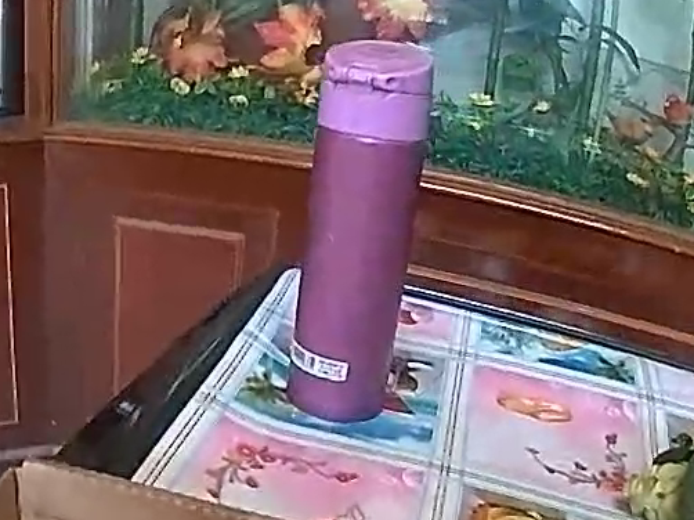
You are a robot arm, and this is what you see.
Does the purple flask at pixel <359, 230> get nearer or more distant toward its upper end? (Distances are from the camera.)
nearer

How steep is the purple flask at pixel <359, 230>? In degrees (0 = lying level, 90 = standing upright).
87 degrees

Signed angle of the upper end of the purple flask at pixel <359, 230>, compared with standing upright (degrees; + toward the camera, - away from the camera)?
-1

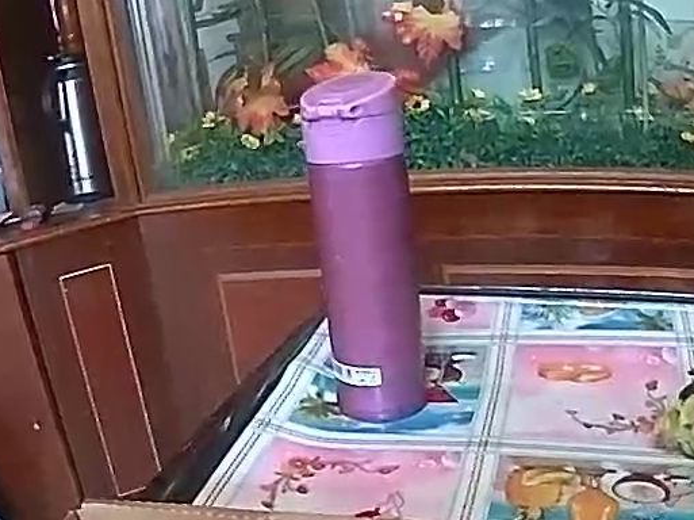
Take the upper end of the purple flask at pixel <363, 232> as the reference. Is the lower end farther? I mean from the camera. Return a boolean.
true

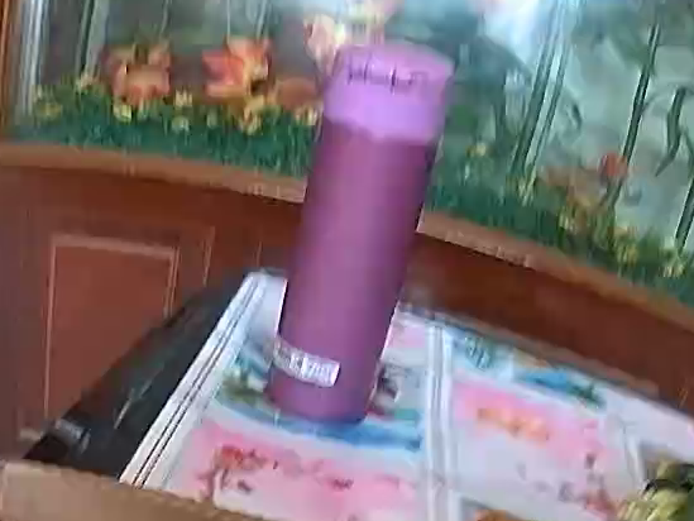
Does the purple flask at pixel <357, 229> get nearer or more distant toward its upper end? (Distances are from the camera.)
nearer

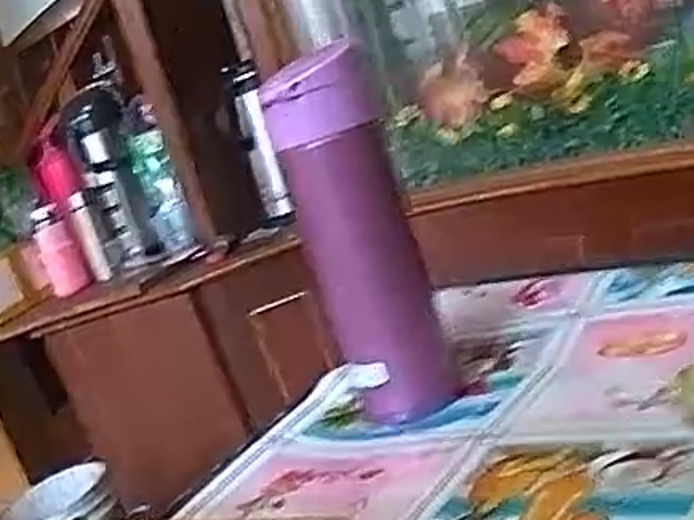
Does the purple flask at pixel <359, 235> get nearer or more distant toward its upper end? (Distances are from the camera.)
nearer

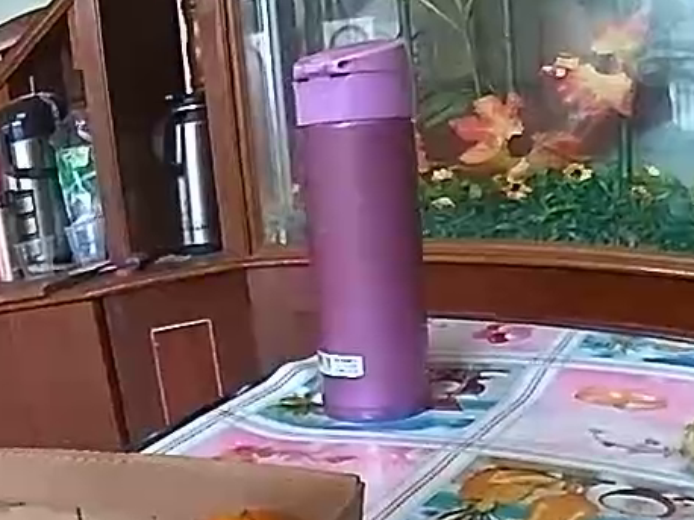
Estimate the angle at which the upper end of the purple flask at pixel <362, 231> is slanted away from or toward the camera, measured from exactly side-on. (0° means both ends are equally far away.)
toward the camera by 5 degrees

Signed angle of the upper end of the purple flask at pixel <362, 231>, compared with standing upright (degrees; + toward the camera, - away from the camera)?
0

